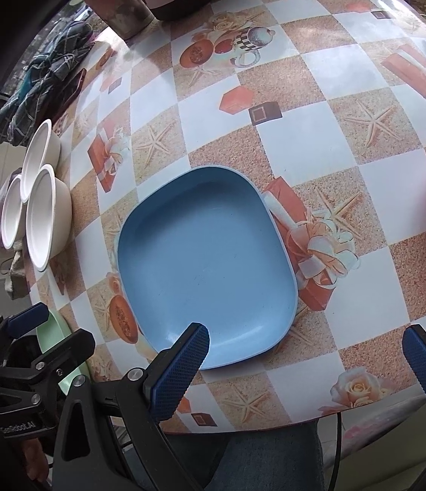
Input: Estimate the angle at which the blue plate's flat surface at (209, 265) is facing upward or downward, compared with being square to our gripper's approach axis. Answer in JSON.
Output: {"direction": "up", "degrees": 11}
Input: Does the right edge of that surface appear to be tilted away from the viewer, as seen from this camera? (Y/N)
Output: N
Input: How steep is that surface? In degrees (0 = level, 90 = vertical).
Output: 1 degree
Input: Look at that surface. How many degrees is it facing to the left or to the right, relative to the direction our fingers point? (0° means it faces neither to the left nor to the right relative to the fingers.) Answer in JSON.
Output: {"direction": "left", "degrees": 1}
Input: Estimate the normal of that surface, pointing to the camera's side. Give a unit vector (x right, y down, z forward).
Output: x=-0.40, y=0.02, z=-0.92
